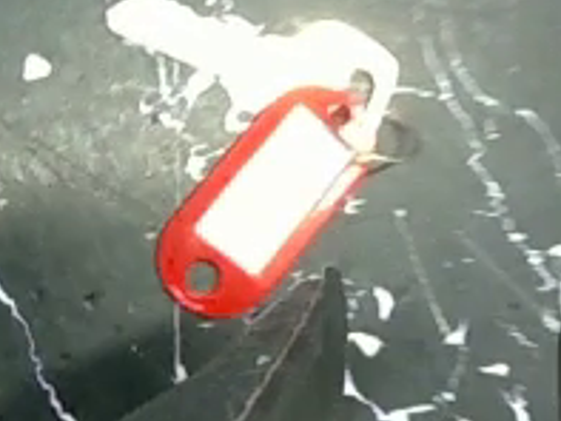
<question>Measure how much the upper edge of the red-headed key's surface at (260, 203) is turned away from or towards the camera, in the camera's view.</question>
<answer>1° away.</answer>
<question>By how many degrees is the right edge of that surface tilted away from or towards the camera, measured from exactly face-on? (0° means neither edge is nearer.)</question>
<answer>6° away.</answer>
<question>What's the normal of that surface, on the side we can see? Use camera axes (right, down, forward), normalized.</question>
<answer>x=0.12, y=-0.01, z=-0.99</answer>
